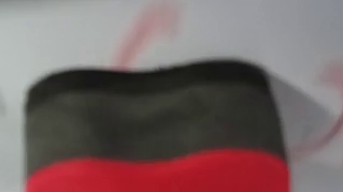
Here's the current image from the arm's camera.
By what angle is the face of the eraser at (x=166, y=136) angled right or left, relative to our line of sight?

Right by 2 deg.

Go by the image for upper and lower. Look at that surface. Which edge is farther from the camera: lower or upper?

Upper.

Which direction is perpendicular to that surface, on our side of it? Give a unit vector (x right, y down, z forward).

x=0.04, y=-0.39, z=-0.92

